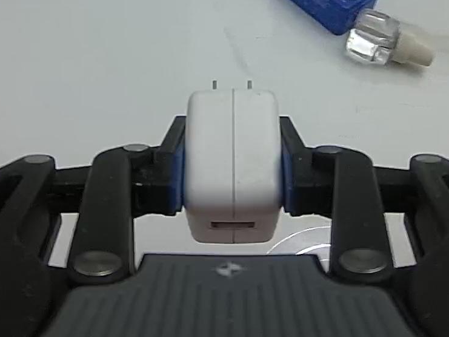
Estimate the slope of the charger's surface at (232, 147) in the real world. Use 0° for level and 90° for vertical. 4°
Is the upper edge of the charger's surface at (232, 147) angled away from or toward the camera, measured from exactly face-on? away
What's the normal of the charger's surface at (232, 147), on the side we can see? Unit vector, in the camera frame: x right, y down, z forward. [-0.01, -0.45, -0.89]
